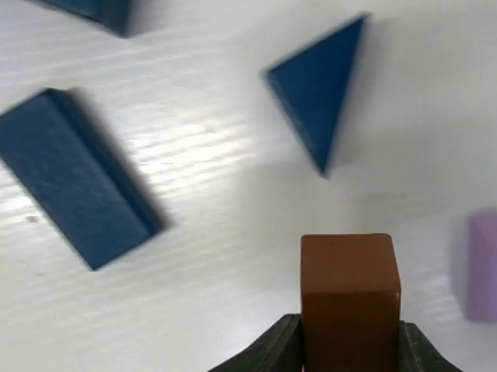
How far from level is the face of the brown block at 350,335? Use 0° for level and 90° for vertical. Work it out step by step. Normal (right, down, forward): x=-0.13, y=0.25, z=-0.96
Up: x=-0.08, y=0.12, z=-0.99
Result: 8°
